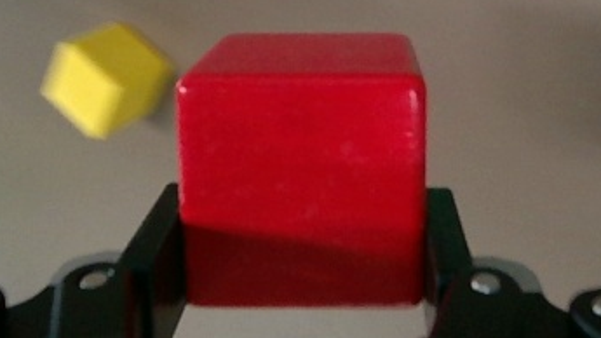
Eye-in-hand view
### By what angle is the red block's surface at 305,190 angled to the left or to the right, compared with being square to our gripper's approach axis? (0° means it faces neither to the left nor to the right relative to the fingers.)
Left by 3 degrees

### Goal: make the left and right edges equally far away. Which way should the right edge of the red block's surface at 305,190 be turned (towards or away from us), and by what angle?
Turn it away from us by 7 degrees

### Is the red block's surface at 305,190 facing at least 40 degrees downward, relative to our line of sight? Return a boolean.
False

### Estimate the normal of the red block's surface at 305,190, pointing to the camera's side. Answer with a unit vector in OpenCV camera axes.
x=-0.12, y=0.38, z=-0.92

